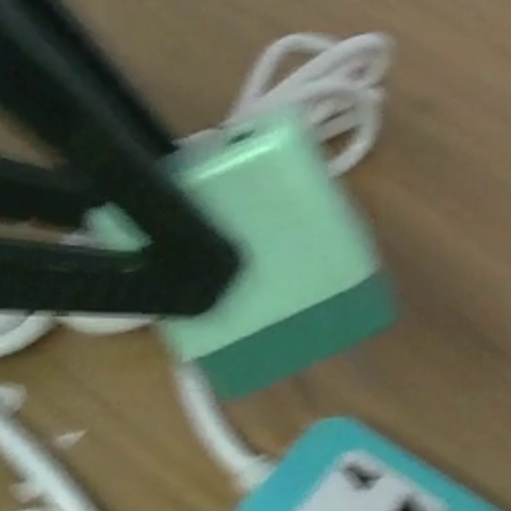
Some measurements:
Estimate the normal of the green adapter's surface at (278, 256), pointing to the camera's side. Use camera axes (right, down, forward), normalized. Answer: (-0.01, 0.33, -0.94)
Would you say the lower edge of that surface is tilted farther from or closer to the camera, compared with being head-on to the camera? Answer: Farther from the camera
